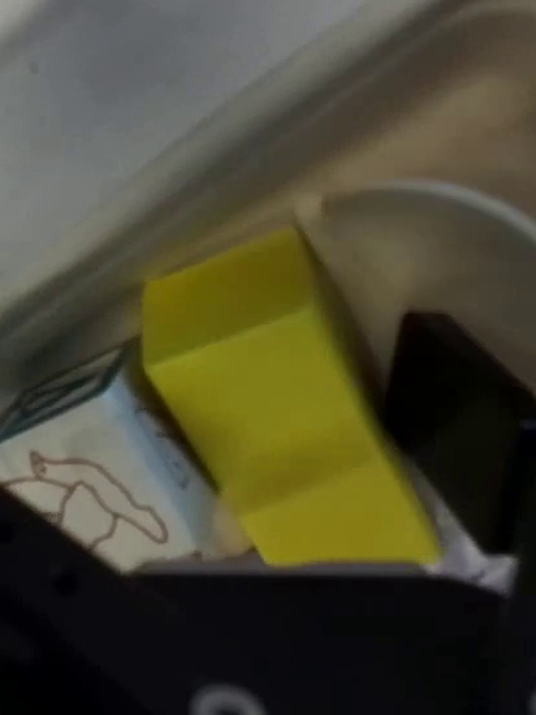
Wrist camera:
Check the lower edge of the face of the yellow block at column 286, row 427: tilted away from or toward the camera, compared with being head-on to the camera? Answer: Away
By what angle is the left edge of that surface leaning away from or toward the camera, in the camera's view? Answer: 7 degrees toward
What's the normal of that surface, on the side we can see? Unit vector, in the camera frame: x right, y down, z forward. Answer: [0.10, 0.47, -0.88]
